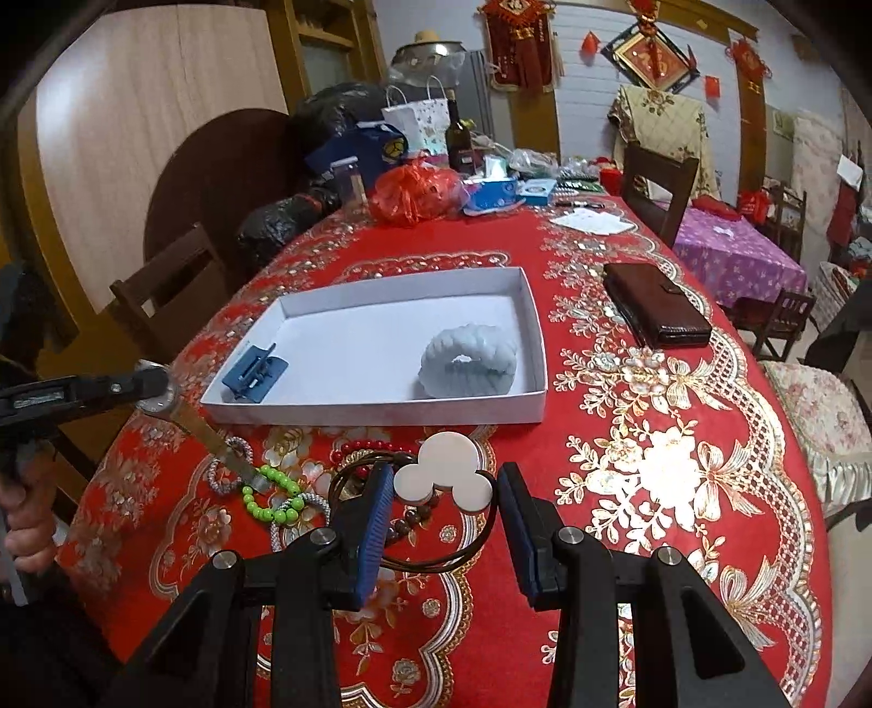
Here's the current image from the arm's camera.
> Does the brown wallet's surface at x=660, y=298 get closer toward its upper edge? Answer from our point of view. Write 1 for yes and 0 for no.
0
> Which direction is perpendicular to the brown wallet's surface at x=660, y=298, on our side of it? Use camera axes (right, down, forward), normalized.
x=-0.17, y=-0.77, z=-0.61
